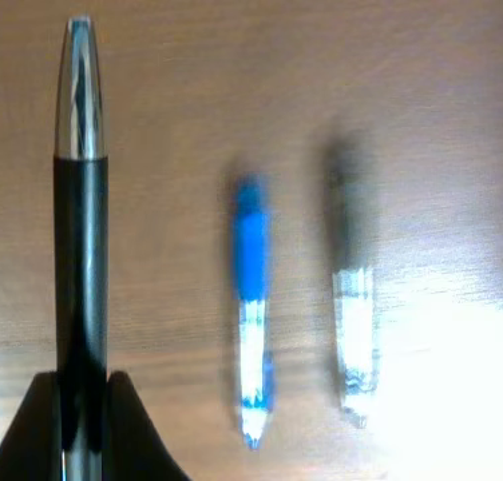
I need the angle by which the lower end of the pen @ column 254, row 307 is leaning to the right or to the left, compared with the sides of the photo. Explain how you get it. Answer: Ends: lower column 256, row 449; upper column 251, row 176
Result: right by 1°
